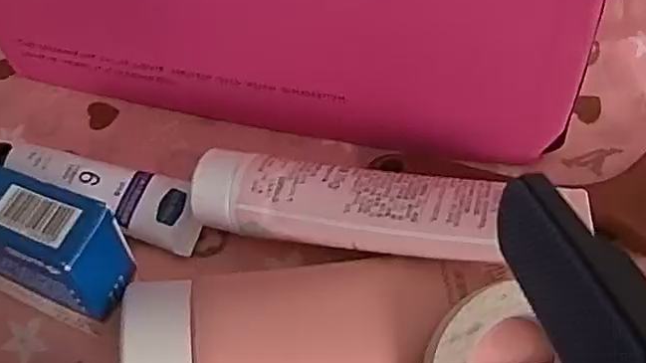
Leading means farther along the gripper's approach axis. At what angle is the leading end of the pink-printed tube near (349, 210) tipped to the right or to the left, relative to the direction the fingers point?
Left by 62 deg
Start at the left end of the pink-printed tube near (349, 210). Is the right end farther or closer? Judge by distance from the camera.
Closer
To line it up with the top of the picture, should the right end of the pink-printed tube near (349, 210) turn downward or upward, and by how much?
Turn it up by 10 deg
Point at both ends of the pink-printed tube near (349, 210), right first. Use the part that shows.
(508, 233) and (191, 179)
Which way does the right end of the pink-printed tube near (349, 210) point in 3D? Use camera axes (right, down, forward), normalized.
[0.93, 0.17, -0.31]
